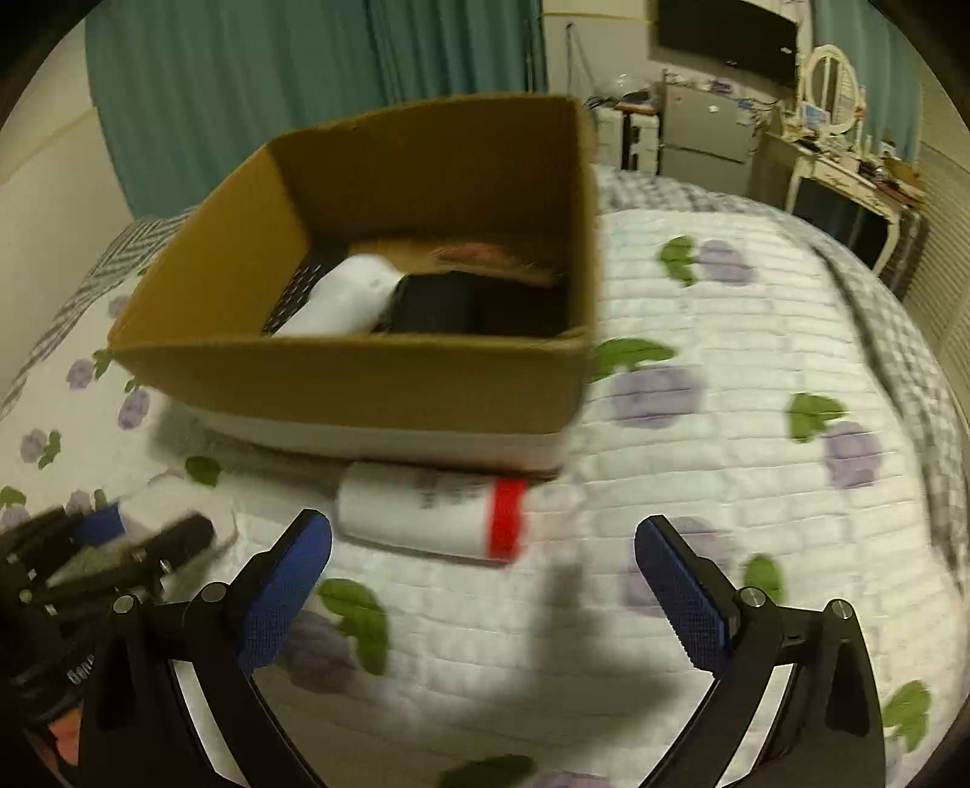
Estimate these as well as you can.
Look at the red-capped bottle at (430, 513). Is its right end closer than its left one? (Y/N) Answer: Y
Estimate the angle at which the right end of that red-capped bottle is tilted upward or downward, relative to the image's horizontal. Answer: 7° downward
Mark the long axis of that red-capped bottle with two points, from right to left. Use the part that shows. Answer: (525, 522) and (335, 499)
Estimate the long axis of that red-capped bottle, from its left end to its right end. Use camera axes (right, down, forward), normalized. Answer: x=0.99, y=0.04, z=-0.16
